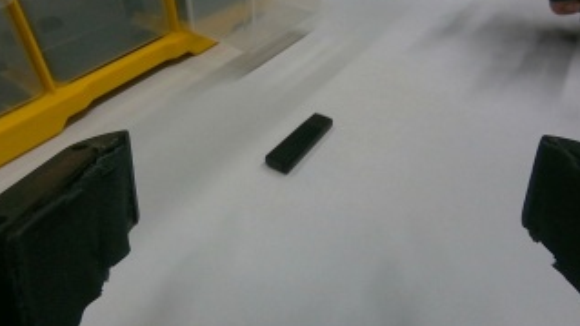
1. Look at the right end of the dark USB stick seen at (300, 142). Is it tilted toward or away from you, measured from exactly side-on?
away from me
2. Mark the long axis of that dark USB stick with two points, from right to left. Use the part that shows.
(327, 115) and (272, 169)
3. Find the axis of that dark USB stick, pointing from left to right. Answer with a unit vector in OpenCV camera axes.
x=0.55, y=-0.55, z=0.63
